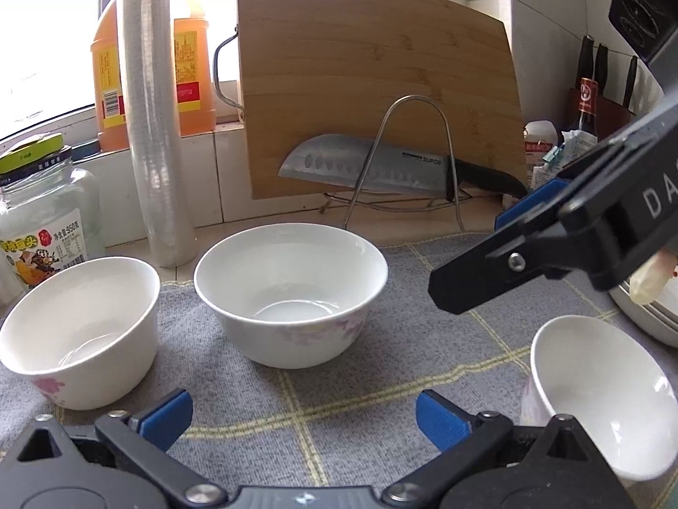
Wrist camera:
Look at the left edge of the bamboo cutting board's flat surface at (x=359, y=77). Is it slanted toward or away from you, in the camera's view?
toward
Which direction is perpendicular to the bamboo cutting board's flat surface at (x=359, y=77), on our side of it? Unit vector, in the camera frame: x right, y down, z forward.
[0.36, 0.14, -0.92]
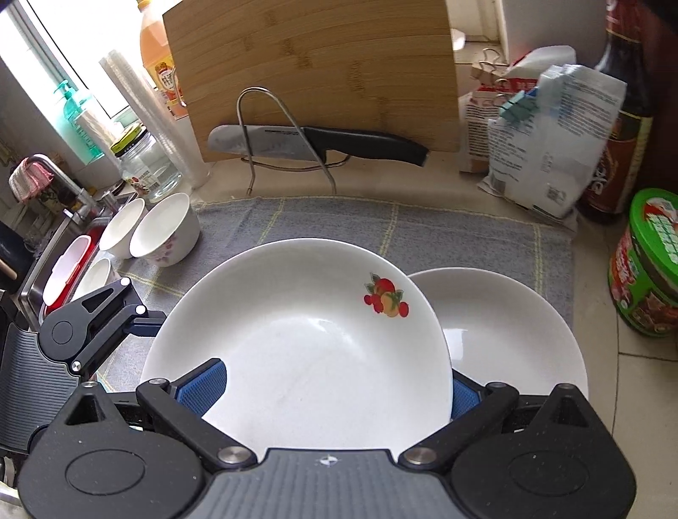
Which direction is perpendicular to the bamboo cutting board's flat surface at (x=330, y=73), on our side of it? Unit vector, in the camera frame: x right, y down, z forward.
[-0.42, 0.55, -0.72]
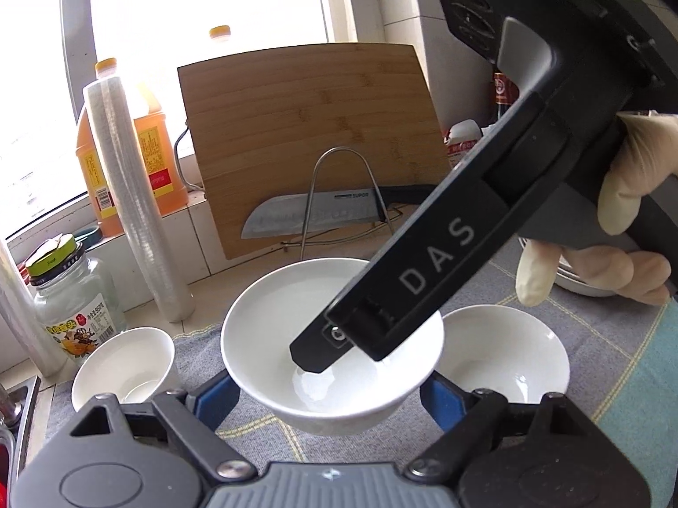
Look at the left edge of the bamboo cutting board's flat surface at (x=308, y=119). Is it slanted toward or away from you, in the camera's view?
toward
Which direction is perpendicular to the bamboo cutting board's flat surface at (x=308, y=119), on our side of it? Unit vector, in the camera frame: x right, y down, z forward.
[0.40, 0.06, -0.91]
